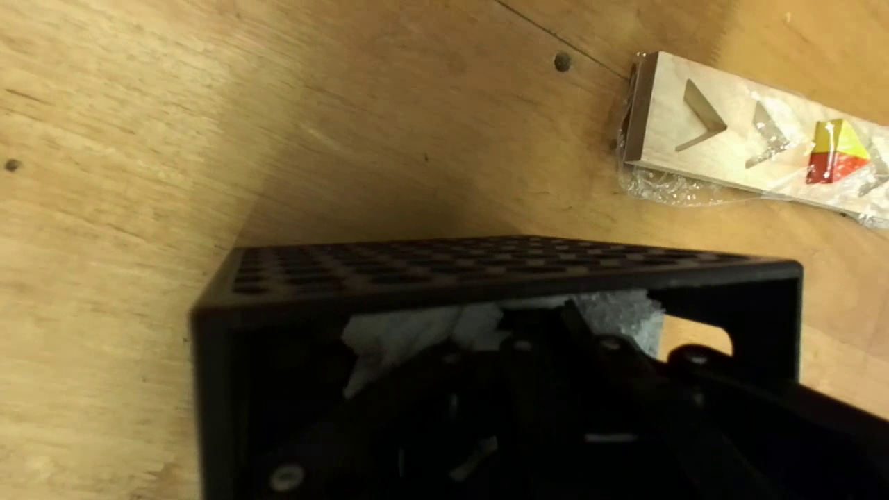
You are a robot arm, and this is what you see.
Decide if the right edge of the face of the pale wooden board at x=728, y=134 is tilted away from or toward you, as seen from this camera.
Away.
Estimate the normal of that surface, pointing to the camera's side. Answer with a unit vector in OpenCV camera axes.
[0.34, 0.12, -0.93]
